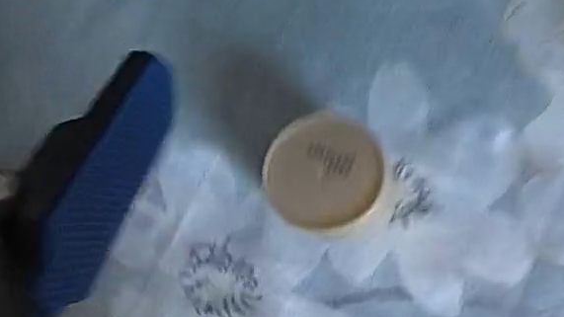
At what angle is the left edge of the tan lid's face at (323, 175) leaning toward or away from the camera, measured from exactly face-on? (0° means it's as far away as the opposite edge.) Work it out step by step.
Normal (right, down, forward): [-0.26, -0.27, -0.93]
Result: 12 degrees away
